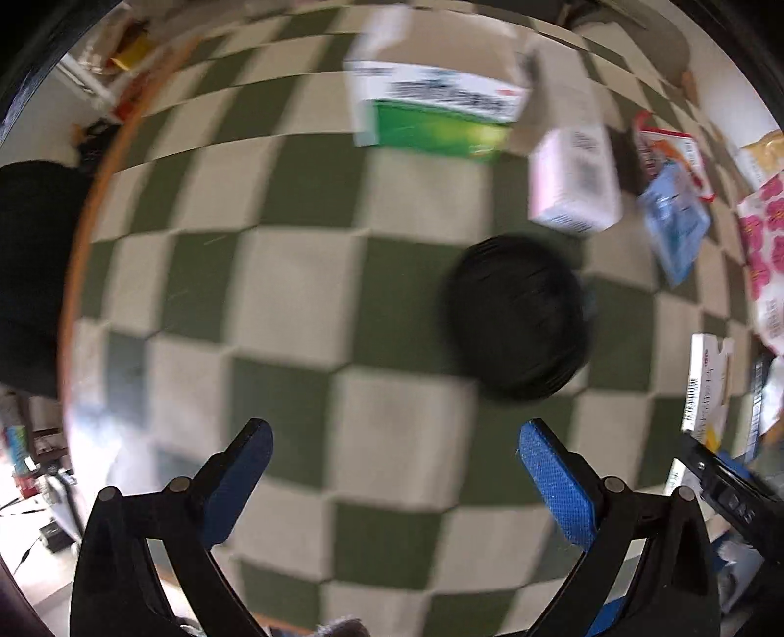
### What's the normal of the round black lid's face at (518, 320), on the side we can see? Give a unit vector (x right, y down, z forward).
x=-0.05, y=-0.05, z=-1.00

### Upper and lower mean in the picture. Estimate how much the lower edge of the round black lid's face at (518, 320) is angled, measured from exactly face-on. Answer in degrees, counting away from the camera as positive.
-3

